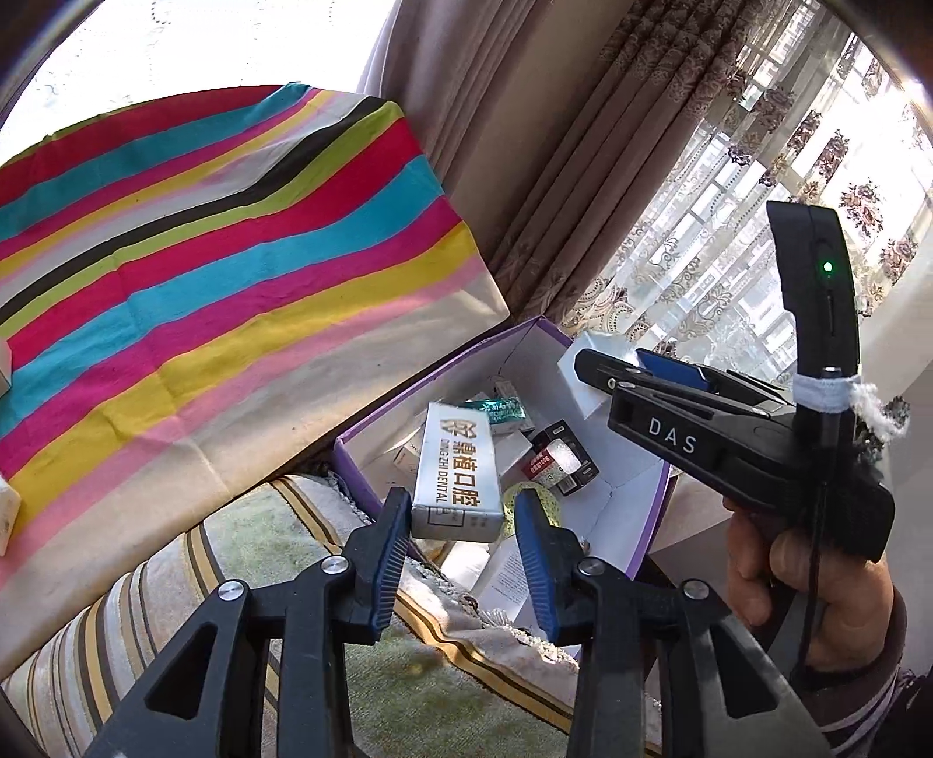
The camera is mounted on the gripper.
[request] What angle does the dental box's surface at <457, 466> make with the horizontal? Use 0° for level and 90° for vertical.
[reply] 20°
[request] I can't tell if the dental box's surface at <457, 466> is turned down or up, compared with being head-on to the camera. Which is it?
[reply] Up
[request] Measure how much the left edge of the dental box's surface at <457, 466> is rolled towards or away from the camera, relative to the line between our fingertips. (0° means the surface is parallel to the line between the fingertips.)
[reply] 8° towards the camera
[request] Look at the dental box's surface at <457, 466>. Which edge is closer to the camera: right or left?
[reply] The left edge
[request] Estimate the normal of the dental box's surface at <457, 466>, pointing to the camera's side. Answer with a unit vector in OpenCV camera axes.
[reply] (0.16, -0.83, -0.54)
